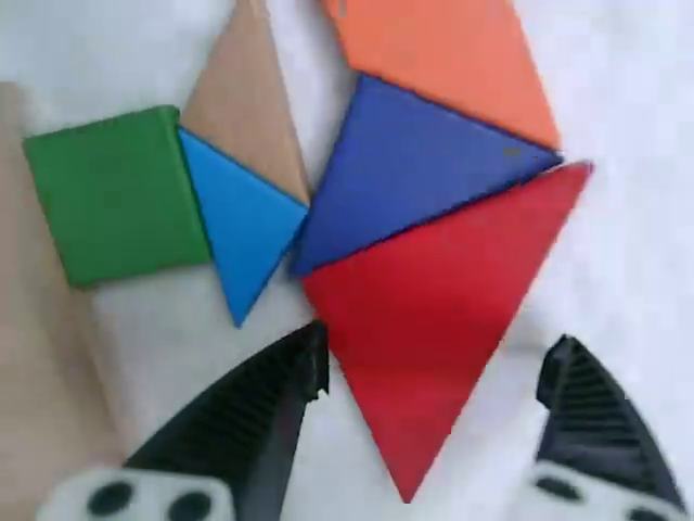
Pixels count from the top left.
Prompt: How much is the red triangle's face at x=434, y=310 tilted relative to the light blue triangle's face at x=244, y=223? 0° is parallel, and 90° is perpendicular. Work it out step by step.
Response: Normal (right, down, forward): [-0.14, 0.35, -0.93]
Other normal: [-0.13, 0.34, -0.93]
Result: 1°

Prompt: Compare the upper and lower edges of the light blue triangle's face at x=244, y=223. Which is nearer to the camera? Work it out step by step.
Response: Normal (right, down, forward): [-0.13, 0.34, -0.93]
Result: The upper edge

